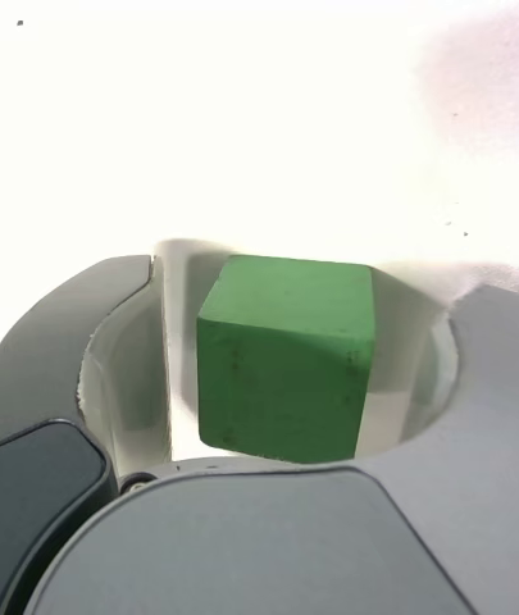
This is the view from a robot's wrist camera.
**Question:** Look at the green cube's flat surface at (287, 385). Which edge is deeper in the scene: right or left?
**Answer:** the left edge

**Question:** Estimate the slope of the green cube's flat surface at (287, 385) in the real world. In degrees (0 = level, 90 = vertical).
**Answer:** 6°

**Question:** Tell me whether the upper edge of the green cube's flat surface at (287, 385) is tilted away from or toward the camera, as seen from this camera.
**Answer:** toward the camera

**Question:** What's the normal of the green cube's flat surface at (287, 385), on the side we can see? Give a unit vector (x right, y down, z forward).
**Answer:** [-0.18, 0.40, -0.90]

